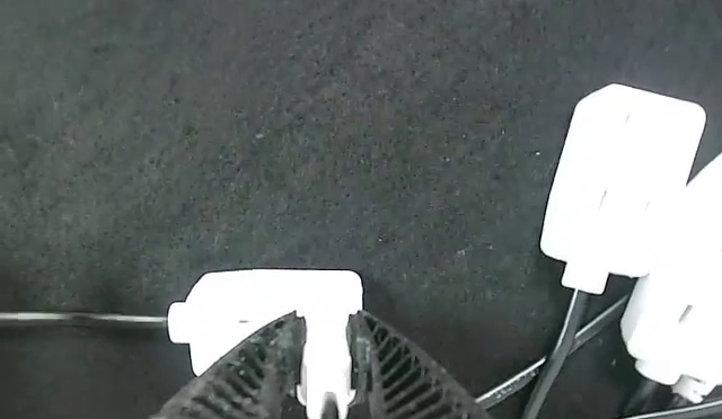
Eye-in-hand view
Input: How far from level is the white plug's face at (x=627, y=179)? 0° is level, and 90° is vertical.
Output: 6 degrees
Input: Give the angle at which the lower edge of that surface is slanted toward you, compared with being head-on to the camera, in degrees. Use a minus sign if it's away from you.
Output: 3
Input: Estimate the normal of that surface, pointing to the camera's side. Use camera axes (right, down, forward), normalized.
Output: [-0.12, -0.01, -0.99]
